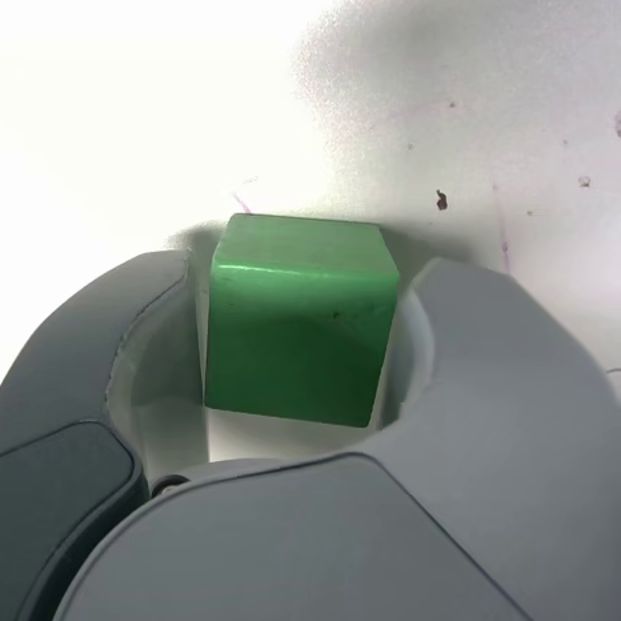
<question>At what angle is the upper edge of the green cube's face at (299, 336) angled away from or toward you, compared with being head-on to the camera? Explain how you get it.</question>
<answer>Normal (right, down, forward): x=0.02, y=0.38, z=-0.92
Result: 25 degrees toward me.</answer>
